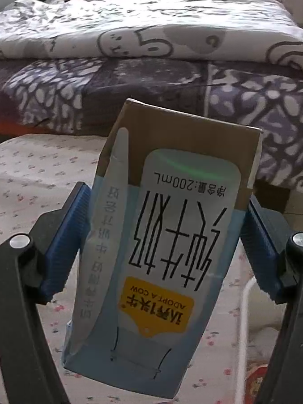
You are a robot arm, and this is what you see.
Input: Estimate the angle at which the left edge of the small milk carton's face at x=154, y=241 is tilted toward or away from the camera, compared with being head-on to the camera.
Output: Away from the camera by 9 degrees
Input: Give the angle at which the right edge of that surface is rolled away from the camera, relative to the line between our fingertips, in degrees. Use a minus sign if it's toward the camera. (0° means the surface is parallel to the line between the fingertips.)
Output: -8
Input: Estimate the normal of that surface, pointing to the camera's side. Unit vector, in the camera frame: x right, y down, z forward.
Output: (-0.17, 0.01, -0.99)
